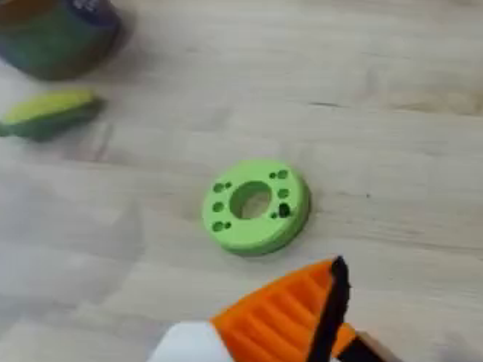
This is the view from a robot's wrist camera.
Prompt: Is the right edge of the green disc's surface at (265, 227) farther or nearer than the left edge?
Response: nearer

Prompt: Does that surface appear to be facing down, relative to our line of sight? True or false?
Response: false

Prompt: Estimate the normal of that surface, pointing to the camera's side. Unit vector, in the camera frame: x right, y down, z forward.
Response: (-0.43, -0.50, -0.75)

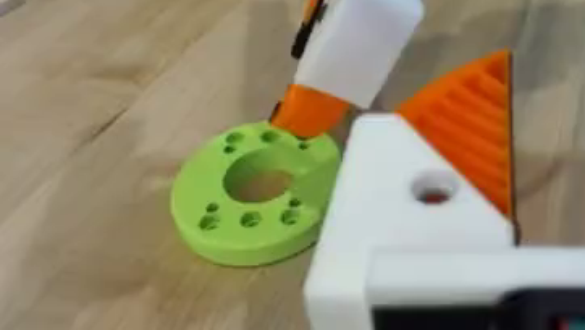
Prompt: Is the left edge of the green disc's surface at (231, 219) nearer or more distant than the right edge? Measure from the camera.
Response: more distant

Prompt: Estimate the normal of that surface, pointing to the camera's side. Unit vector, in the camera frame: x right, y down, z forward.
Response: (-0.15, -0.65, -0.74)

